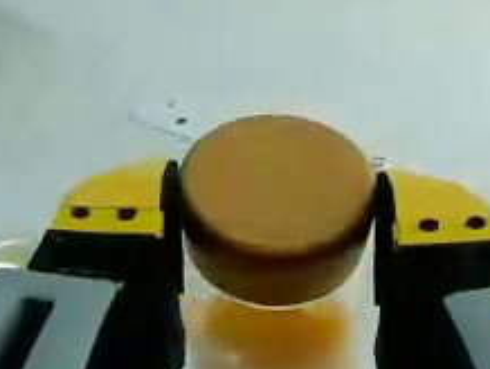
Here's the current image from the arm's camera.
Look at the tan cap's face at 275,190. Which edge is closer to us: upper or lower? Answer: the lower edge
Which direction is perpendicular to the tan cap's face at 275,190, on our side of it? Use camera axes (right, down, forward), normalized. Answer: x=-0.02, y=-0.60, z=-0.80
